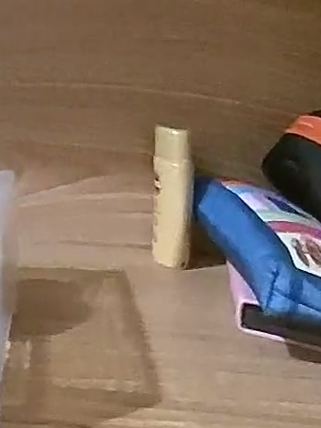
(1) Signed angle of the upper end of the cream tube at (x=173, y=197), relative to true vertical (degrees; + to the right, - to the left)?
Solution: 0
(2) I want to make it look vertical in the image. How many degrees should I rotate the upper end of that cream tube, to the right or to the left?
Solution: Turn it 2° left
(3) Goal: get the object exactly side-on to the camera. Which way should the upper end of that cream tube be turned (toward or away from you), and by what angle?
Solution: Turn it 13° away from me
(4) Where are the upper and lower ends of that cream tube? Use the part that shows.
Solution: (x=174, y=127) and (x=170, y=268)
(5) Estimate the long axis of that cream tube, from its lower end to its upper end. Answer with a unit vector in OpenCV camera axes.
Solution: (0.09, -0.96, -0.25)
